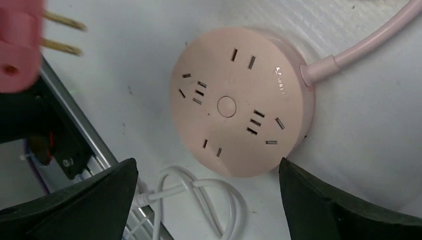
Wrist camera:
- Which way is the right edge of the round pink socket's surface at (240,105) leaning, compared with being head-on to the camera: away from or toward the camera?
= toward the camera
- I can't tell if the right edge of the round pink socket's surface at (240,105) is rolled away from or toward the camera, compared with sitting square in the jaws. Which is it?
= toward the camera
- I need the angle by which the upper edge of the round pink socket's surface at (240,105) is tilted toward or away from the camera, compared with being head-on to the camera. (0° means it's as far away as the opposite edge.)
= 11° toward the camera
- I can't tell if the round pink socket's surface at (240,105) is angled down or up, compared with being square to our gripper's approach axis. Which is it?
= up
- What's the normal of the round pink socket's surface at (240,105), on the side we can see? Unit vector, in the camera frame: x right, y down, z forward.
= (-0.55, 0.22, -0.80)
